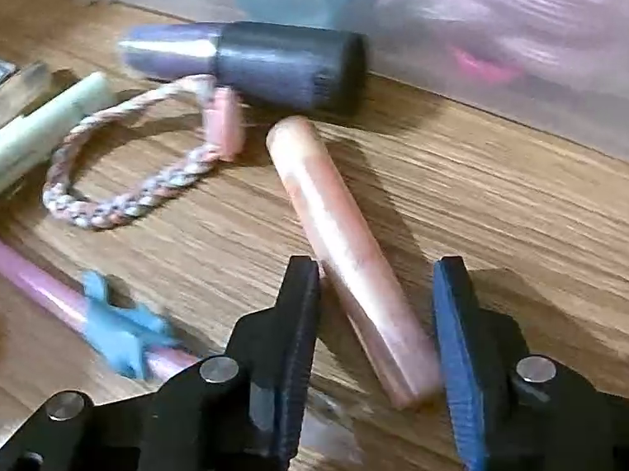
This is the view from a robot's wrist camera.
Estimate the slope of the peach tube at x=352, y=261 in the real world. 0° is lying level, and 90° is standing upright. 0 degrees.
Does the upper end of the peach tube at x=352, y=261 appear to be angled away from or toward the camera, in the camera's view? Away from the camera.
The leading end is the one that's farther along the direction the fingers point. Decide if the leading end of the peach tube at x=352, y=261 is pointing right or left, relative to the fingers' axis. Left.
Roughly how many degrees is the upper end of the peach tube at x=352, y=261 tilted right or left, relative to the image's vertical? Left by 27 degrees.
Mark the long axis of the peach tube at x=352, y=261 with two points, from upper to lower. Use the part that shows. x=283, y=120 and x=426, y=400
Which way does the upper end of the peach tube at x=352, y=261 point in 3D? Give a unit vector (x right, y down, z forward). x=-0.38, y=-0.81, z=0.44
